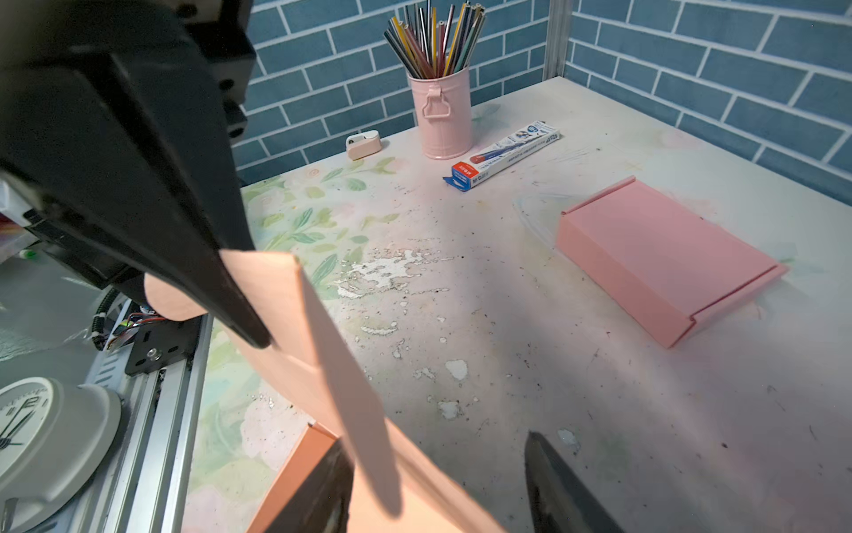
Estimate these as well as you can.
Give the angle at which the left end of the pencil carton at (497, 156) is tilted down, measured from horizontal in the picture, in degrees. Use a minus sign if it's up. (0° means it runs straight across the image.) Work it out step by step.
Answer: Ends: left (446, 185); right (556, 123)
Result: 29
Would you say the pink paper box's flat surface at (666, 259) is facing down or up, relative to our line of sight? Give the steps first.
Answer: Normal (right, down, forward): x=-0.17, y=-0.66, z=-0.73
Result: Up.
